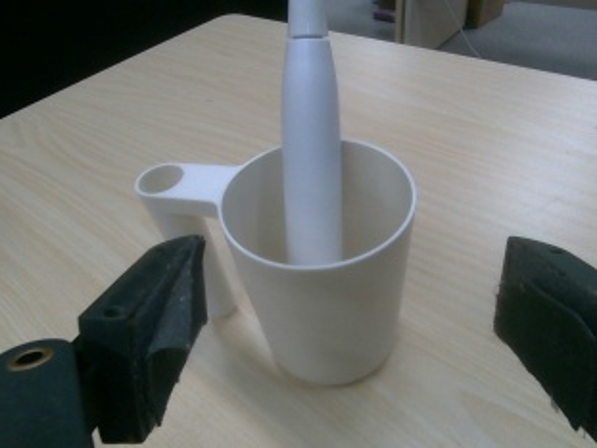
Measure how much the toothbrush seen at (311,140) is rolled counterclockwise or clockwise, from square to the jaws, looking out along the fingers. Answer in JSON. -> {"direction": "CCW", "degrees": 2}
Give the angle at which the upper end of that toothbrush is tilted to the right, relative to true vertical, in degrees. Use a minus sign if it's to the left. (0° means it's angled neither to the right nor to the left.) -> 6
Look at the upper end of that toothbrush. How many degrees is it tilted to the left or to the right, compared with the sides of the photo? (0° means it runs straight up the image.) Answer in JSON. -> {"direction": "left", "degrees": 1}
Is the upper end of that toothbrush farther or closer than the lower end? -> Closer
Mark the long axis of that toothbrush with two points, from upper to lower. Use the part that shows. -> (308,0) and (314,264)
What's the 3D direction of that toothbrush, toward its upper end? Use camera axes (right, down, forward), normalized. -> [-0.03, -0.95, -0.32]
